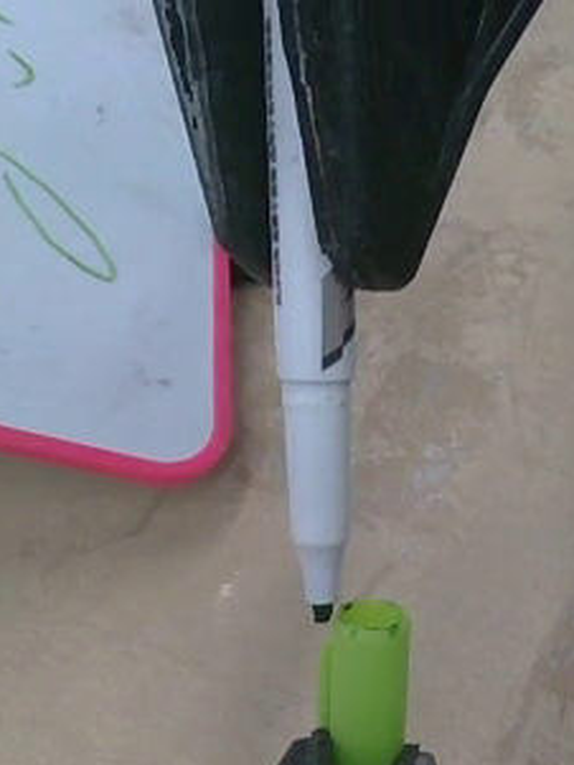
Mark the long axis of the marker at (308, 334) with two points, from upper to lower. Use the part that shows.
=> (278, 0) and (334, 620)
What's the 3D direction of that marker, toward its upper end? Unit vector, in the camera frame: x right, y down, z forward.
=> (-0.09, -0.99, -0.11)
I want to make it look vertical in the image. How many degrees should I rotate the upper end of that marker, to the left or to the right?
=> Turn it 5 degrees right.
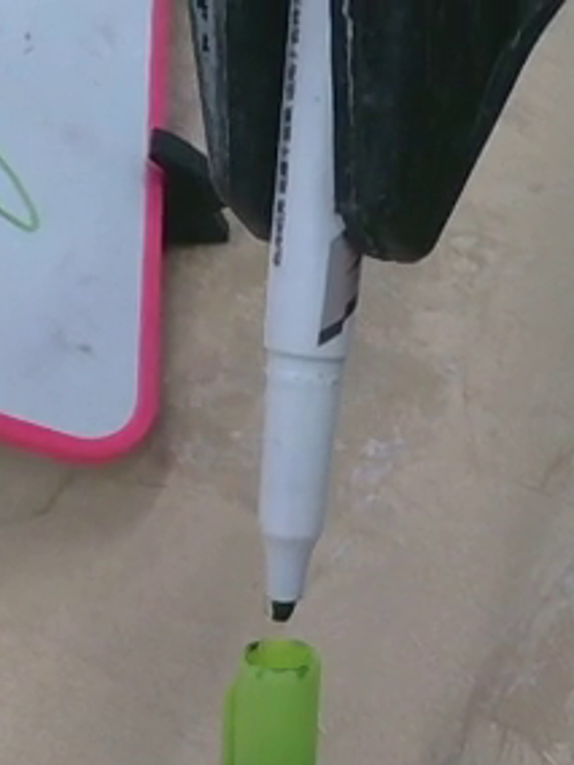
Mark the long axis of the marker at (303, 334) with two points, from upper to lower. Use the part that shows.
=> (315, 0) and (292, 621)
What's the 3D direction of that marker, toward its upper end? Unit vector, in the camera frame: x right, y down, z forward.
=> (0.04, -0.98, -0.19)
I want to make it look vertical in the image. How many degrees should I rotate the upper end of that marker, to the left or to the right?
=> Turn it 2 degrees left.
